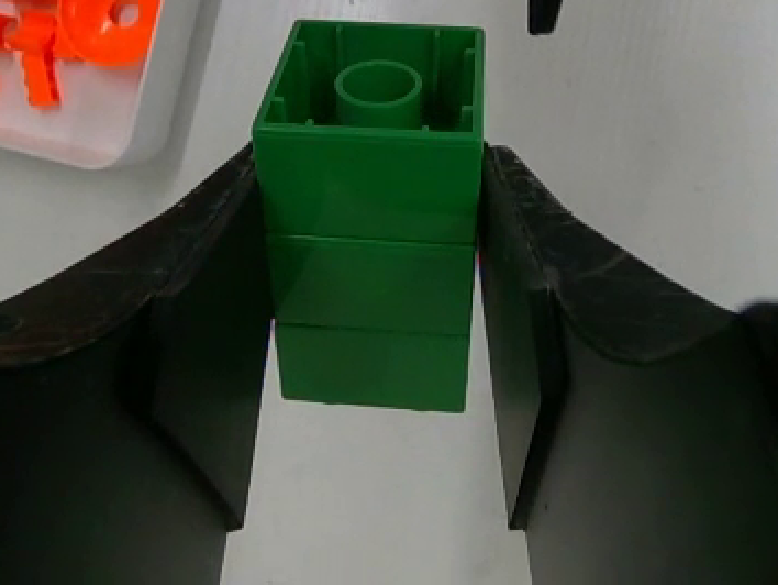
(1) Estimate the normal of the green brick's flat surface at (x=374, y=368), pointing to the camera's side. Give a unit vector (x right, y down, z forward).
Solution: x=-0.09, y=0.73, z=-0.68
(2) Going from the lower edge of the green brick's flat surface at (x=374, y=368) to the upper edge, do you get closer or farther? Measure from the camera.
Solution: Closer
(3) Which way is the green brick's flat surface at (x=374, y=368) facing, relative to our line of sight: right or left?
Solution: Left
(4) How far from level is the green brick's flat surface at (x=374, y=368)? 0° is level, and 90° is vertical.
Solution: 37 degrees
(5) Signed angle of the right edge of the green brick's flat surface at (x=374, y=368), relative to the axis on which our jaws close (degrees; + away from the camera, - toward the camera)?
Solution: -4
